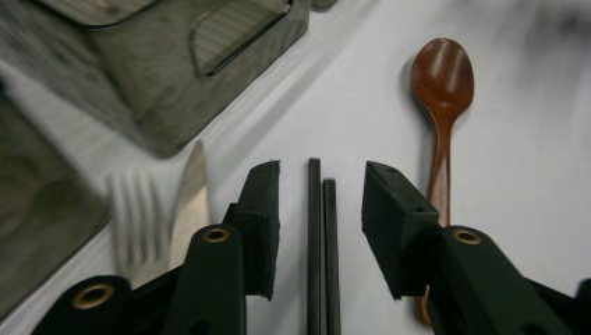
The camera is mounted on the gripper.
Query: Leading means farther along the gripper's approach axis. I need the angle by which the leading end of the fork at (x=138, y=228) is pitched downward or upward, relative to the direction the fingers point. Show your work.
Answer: Ends: upper (x=129, y=173); lower (x=148, y=283)
Axis, lower to upper (right, down, forward): [-0.43, -0.73, 0.54]
Fingers: [0.00, -0.30, 0.95]
Result: up by 36 degrees
